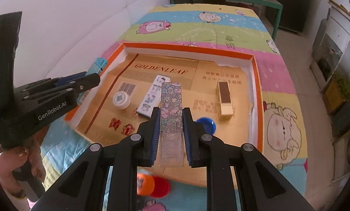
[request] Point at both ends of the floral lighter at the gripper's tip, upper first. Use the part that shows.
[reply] x=171, y=82 and x=171, y=166
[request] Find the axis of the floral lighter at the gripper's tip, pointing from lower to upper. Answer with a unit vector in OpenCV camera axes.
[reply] (-0.02, -0.92, 0.40)
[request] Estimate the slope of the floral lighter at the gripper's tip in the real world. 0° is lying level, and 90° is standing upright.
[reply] 9 degrees.
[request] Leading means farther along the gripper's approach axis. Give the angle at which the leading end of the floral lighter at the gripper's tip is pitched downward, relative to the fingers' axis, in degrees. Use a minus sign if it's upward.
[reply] -39
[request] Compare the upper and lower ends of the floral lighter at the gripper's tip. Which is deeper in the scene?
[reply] The upper end.
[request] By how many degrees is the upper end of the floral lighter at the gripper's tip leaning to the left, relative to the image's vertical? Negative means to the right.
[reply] 0
